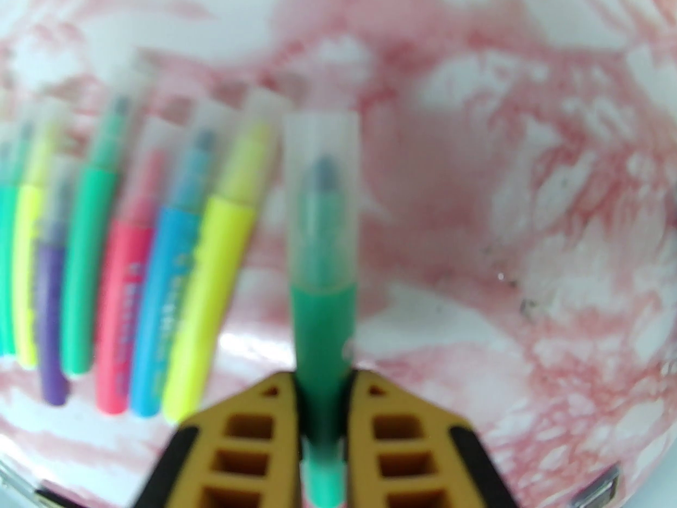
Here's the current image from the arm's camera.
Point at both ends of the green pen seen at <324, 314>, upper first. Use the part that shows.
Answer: <328, 111> and <320, 507>
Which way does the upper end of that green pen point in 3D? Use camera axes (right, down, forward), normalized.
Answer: [0.03, -0.95, -0.31]
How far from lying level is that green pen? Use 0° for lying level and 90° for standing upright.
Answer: 4 degrees.
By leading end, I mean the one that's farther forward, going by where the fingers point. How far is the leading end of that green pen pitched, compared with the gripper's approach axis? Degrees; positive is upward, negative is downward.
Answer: 75
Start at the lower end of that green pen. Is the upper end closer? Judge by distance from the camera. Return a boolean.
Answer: True
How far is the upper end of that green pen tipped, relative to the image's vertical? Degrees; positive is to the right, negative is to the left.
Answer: 1
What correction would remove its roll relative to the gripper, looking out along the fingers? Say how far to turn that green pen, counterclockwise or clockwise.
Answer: Turn it counterclockwise by 2 degrees.
